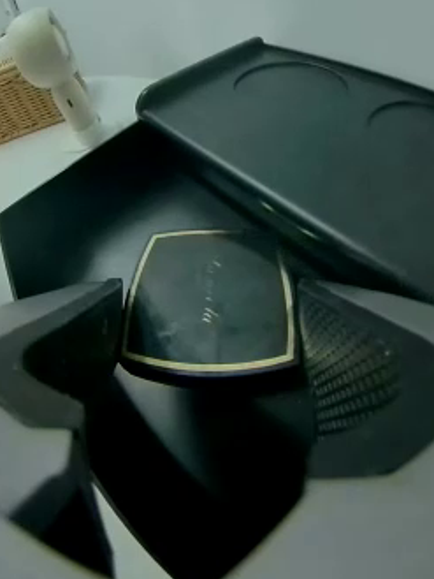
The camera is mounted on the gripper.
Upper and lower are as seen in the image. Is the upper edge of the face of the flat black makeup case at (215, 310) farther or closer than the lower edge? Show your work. Normal (right, down, forward): x=-0.05, y=-0.37, z=-0.93
Result: Farther.
